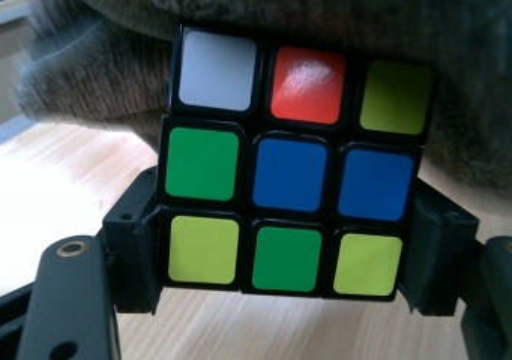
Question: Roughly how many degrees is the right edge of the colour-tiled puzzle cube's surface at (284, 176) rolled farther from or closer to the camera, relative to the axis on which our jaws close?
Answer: 0 degrees.

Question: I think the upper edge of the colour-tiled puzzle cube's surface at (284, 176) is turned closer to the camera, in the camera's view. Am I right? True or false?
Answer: True.

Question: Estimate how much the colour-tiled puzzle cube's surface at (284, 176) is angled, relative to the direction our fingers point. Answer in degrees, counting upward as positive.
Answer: 7

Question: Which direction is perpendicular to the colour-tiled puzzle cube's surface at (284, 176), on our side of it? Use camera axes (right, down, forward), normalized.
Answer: (0.06, 0.18, -0.98)

